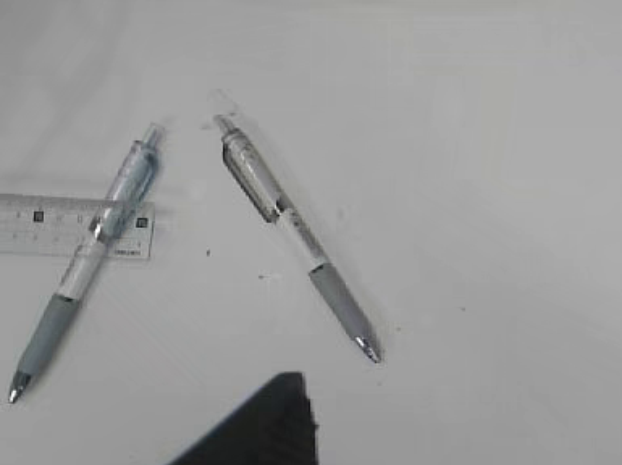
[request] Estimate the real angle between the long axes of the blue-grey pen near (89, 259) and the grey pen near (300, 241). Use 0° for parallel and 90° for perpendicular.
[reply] 58 degrees
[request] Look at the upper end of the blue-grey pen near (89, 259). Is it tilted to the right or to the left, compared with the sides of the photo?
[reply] to the right
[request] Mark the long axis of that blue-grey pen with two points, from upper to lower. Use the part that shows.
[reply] (161, 128) and (11, 403)
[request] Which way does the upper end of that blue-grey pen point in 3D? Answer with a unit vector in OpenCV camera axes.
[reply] x=0.41, y=-0.90, z=0.14
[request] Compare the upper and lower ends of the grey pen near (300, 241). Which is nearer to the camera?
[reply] the lower end
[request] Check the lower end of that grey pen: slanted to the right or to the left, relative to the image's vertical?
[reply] to the right
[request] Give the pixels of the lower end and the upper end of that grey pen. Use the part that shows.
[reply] (382, 359) and (213, 117)
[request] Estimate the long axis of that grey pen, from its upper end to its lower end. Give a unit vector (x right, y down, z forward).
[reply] x=0.54, y=0.80, z=-0.25
